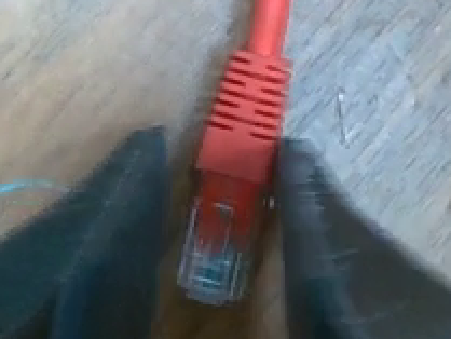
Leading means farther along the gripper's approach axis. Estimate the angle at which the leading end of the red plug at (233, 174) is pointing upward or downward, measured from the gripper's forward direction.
43 degrees up
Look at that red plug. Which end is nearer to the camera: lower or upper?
upper
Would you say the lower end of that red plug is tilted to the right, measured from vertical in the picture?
nope
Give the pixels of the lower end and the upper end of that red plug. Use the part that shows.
(207, 303) and (257, 52)
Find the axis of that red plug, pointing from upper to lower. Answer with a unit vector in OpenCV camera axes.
[-0.19, 0.96, 0.20]
